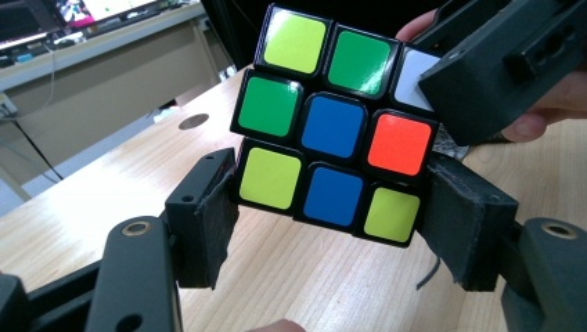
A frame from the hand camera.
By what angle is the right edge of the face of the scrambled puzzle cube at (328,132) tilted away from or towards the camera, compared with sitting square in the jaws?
4 degrees towards the camera
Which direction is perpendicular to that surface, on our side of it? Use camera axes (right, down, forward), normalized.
[-0.07, 0.11, -0.99]
